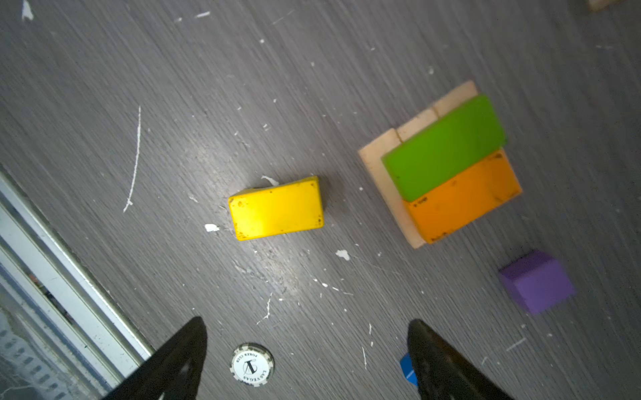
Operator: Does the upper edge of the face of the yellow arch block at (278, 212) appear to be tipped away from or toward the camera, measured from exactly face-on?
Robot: toward
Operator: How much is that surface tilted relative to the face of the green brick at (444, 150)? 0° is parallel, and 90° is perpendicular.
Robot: 1 deg
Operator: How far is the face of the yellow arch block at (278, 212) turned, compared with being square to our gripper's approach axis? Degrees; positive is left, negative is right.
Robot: 5
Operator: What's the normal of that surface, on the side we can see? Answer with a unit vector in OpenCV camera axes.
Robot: (-0.02, 0.19, -0.98)
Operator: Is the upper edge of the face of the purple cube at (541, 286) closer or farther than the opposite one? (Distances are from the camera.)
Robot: closer
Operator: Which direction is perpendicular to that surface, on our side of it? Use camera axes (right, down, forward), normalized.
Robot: (-0.03, 0.17, -0.98)
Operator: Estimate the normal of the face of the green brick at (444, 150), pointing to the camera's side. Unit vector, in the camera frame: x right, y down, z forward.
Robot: (-0.02, 0.16, -0.99)
